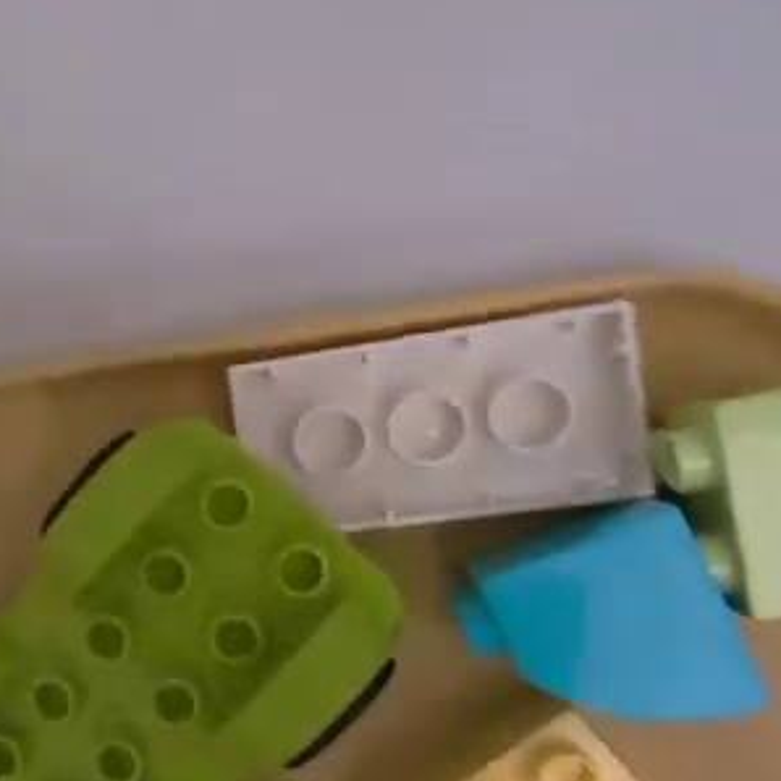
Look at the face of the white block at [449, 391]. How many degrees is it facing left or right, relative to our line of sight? 3° right.
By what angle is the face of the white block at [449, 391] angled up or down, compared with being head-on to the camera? 3° up.
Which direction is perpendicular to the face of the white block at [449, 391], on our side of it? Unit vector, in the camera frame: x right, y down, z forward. [0.00, -0.05, -1.00]
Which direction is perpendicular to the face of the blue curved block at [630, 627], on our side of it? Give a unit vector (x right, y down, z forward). [0.00, -0.05, -1.00]
